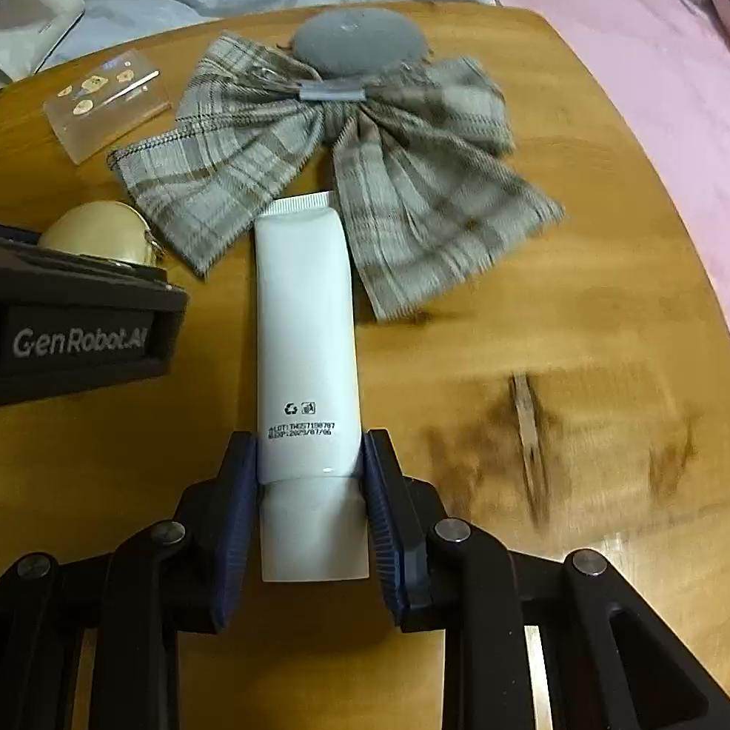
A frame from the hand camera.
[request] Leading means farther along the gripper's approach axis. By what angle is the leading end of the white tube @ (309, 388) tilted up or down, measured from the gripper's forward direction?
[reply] up by 48°
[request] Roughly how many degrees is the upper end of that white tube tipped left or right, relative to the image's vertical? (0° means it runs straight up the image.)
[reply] left by 2°
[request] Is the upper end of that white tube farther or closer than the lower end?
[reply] farther
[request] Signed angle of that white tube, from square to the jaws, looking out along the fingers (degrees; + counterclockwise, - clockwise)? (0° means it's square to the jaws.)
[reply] 3
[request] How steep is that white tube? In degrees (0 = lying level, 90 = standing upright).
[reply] 0°
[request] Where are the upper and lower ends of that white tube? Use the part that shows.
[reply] (302, 193) and (318, 582)
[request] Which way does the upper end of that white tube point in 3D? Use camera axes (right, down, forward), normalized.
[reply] [-0.09, -0.93, 0.37]
